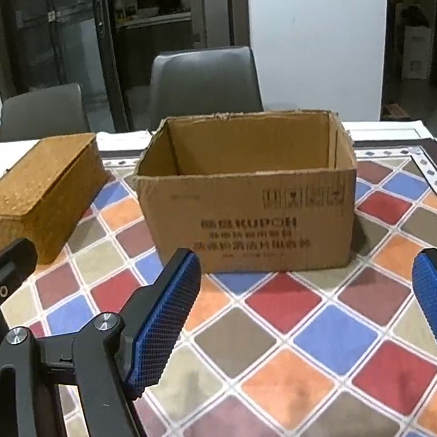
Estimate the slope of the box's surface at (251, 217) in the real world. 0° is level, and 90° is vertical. 88°
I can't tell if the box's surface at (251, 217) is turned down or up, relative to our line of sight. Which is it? Down
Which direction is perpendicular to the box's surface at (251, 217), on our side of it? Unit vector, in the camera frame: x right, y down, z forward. [-0.13, 0.67, -0.73]
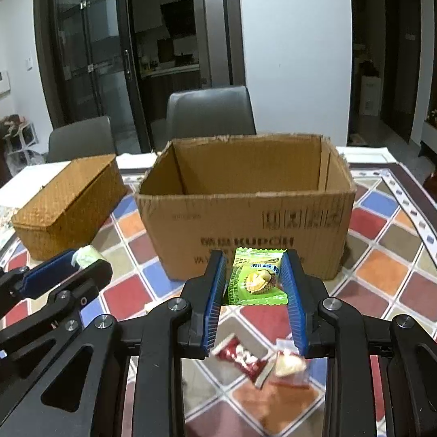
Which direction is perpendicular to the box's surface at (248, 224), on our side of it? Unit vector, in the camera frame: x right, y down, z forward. [-0.15, 0.67, -0.73]
